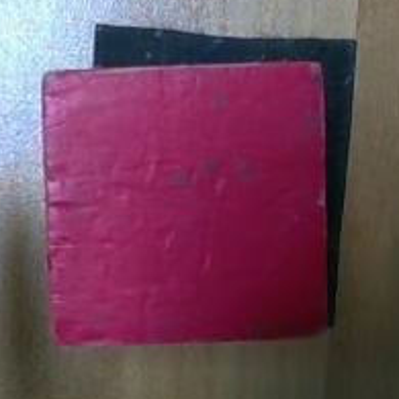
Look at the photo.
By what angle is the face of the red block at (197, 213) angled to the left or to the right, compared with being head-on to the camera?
To the right by 4 degrees
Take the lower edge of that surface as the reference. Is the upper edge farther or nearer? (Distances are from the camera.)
Nearer
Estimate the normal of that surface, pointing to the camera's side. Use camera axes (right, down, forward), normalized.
x=0.07, y=0.12, z=-0.99
